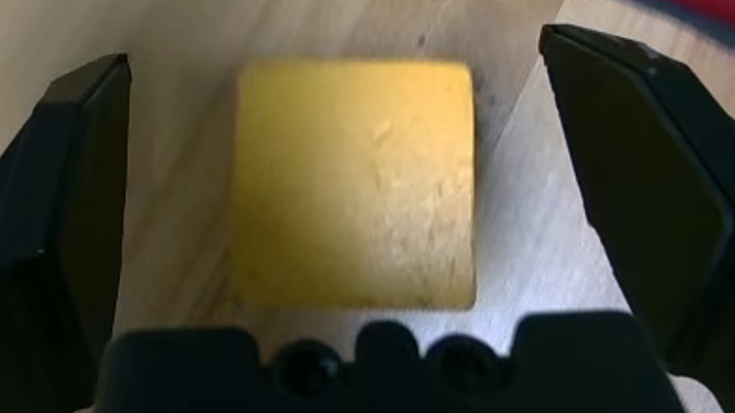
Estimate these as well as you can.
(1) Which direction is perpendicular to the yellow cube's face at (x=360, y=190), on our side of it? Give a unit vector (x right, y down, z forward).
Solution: [0.12, -0.02, -0.99]
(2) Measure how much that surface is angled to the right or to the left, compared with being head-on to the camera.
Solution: Right by 7 degrees.
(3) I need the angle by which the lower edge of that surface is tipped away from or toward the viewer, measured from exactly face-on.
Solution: Toward by 3 degrees.
